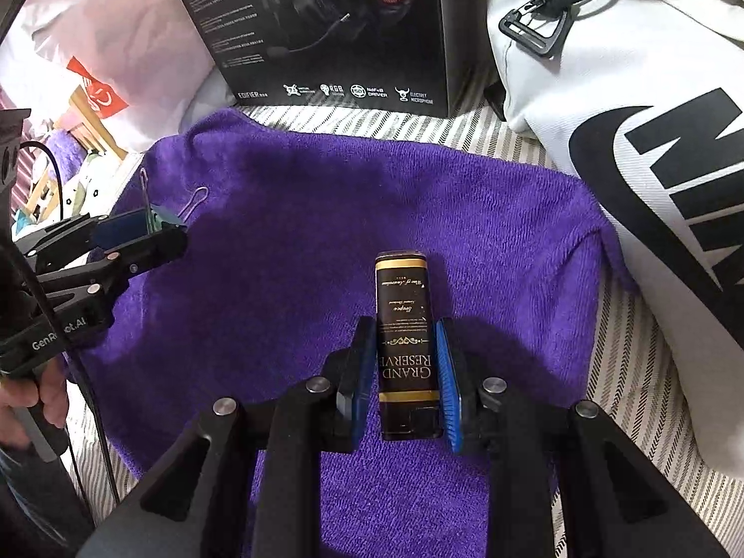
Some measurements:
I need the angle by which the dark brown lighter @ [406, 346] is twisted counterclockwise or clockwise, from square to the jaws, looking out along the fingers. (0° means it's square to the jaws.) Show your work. Ends: upper [399, 251]; lower [412, 439]
Axis, lower to upper (right, down, forward): x=-0.02, y=-0.92, z=0.39
Fingers: x=0.10, y=-0.35, z=0.93
Result: 5 degrees counterclockwise
